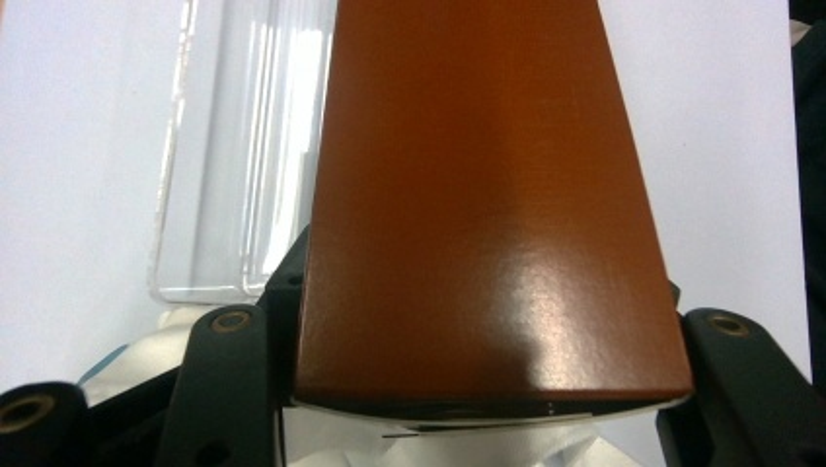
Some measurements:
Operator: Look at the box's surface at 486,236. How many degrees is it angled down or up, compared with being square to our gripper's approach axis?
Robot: 38° up.
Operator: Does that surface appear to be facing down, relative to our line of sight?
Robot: No.
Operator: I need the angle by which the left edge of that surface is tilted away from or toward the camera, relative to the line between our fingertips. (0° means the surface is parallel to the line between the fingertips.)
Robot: 1° away from the camera.
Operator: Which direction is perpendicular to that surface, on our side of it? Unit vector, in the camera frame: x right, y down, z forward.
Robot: x=-0.01, y=-0.35, z=-0.94
